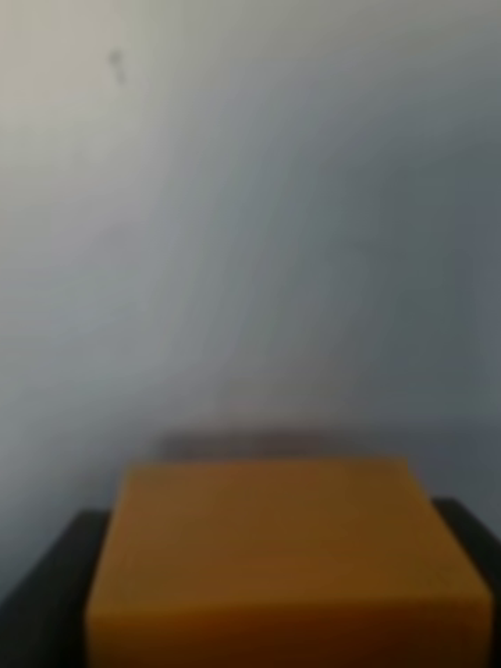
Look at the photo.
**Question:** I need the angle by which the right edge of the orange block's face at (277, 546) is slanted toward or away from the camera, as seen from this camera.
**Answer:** Away by 2°

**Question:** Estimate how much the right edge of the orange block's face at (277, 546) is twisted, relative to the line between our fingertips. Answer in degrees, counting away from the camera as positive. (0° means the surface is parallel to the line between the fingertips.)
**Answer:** -1

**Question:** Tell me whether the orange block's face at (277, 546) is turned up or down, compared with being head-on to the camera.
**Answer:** Up

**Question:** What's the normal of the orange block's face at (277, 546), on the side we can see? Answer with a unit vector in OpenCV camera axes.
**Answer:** (0.01, -0.95, -0.32)

